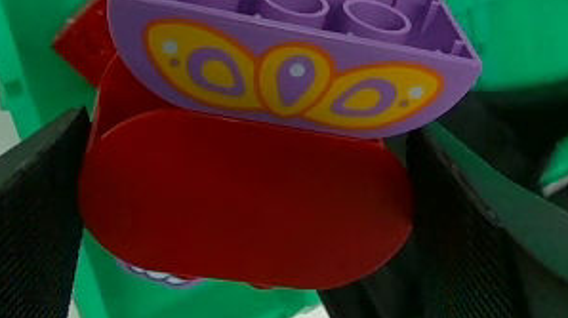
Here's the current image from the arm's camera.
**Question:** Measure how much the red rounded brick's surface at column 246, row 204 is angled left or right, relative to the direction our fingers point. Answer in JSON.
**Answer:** {"direction": "right", "degrees": 6}

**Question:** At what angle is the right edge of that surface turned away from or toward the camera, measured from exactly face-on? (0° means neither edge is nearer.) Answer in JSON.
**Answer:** {"direction": "away", "degrees": 4}

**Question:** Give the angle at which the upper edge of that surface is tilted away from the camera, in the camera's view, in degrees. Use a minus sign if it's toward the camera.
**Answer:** -41

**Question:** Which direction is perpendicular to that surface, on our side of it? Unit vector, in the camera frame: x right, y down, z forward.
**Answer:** [0.09, 0.61, -0.79]

